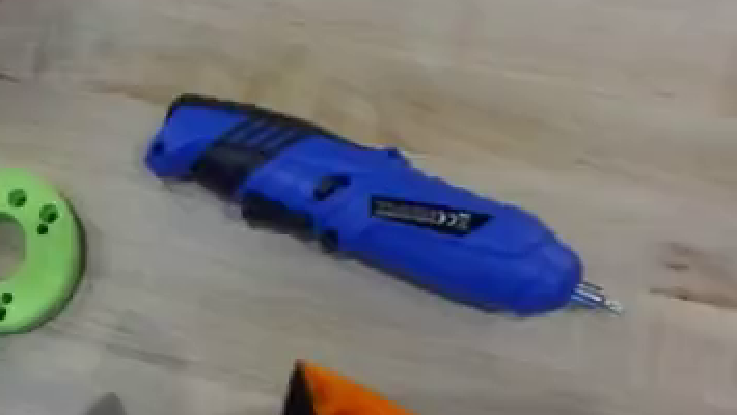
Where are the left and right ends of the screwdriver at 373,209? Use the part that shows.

160,120 and 621,312

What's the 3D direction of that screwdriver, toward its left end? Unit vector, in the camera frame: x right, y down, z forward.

x=-0.91, y=-0.42, z=0.00

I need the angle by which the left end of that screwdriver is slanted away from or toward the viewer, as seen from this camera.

0 deg

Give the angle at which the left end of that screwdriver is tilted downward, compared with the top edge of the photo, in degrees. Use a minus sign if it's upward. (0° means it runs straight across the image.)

-23

